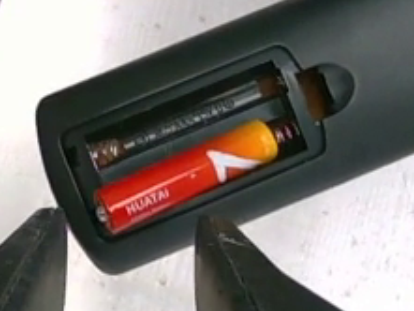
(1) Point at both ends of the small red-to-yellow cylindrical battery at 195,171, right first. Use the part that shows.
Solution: 293,126 and 98,215
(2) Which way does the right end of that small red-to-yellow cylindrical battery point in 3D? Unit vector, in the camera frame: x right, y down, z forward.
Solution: x=0.90, y=-0.41, z=0.16
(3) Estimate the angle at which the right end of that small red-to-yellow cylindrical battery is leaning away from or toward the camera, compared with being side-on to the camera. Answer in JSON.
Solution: {"direction": "away", "degrees": 8}
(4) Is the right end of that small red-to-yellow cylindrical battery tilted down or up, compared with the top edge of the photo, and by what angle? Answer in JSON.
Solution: {"direction": "up", "degrees": 24}
